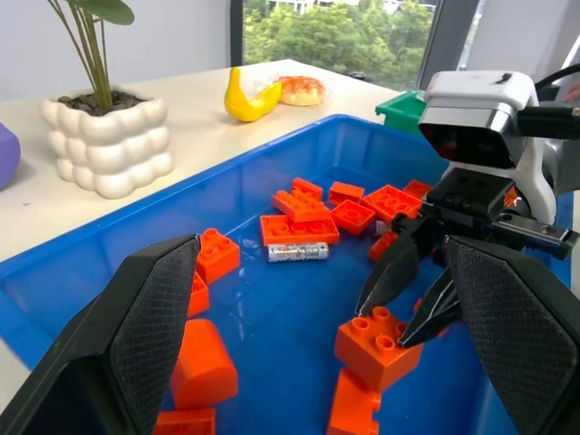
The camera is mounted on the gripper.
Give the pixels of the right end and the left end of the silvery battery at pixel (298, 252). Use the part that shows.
(328, 251) and (268, 253)
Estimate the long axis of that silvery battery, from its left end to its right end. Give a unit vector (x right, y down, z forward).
x=0.98, y=-0.02, z=0.19
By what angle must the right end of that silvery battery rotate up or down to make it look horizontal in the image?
turn it 2° down
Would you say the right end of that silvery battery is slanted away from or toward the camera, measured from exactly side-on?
away from the camera
